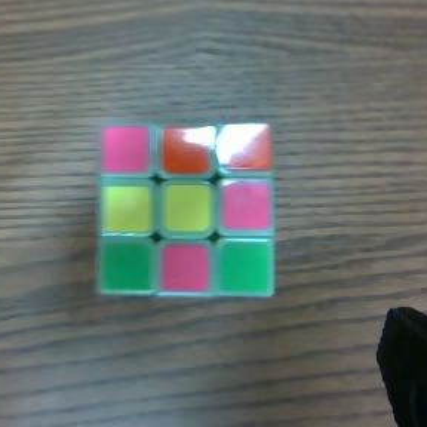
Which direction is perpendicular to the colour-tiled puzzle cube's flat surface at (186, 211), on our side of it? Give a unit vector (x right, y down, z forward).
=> (0.09, 0.07, -0.99)
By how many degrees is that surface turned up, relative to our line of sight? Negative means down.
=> -4
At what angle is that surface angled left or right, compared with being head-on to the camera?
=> right by 2 degrees
